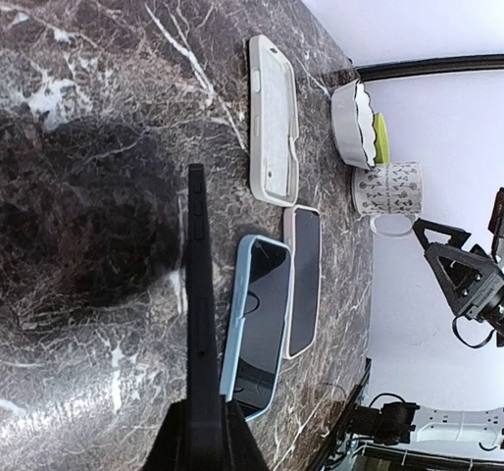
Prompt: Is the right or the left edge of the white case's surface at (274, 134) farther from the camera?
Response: right

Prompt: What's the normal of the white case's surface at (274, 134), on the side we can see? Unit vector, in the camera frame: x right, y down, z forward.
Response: (0.86, 0.04, -0.51)

